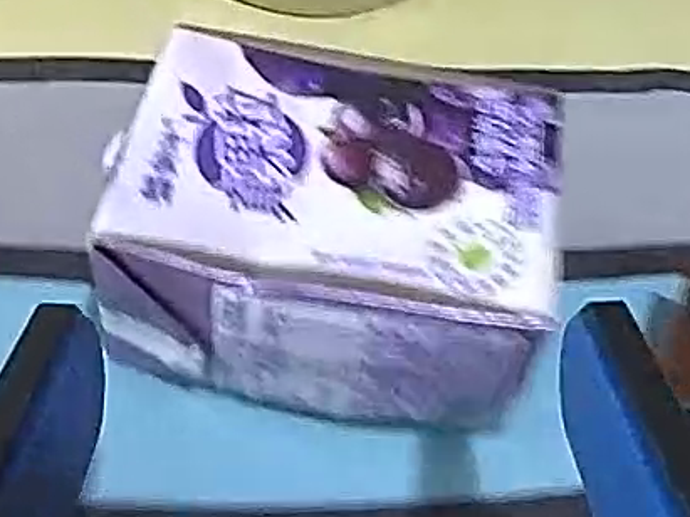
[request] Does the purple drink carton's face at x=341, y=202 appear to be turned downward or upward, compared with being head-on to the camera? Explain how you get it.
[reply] Normal (right, down, forward): (0.07, -0.54, -0.84)
Result: upward
